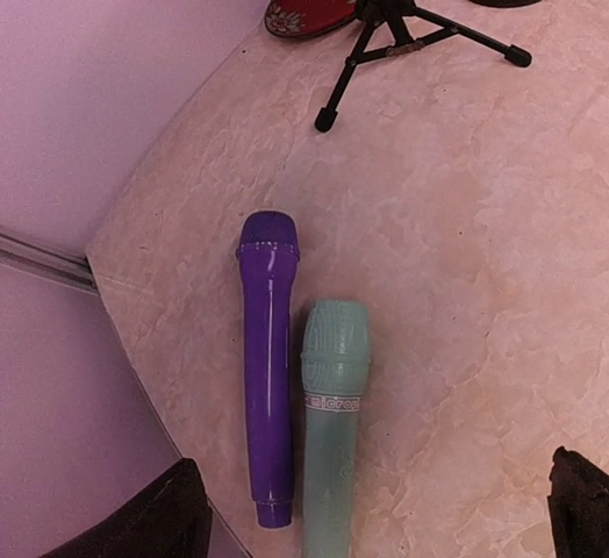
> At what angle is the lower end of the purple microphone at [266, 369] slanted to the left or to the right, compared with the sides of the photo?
To the right by 1°.
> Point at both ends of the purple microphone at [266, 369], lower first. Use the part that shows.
[274, 527] and [269, 211]
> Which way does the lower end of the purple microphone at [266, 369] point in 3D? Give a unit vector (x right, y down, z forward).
(0.00, 0.98, -0.20)
